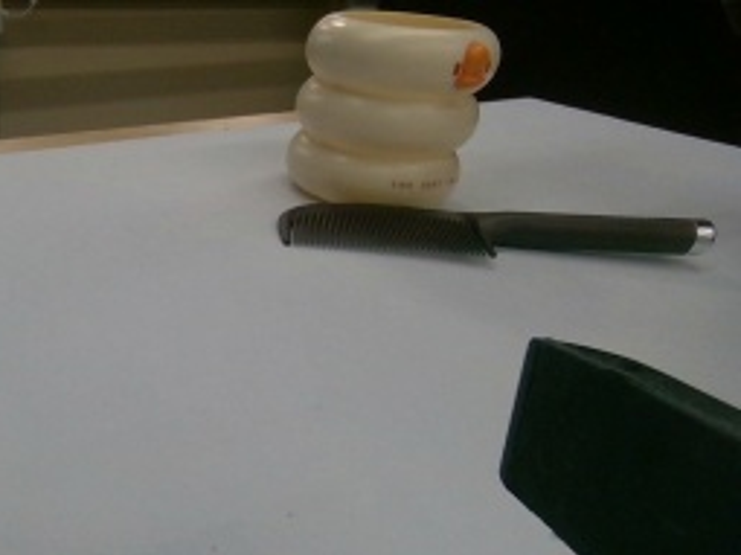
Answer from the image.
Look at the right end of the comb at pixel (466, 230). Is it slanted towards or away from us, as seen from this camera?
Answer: away
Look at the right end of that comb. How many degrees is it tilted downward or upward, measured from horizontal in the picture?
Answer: down by 2°
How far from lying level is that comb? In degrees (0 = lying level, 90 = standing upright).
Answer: 3°
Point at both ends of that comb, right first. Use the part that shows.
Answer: (713, 238) and (280, 224)
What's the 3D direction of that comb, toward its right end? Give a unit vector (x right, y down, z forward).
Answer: [0.96, 0.06, 0.26]
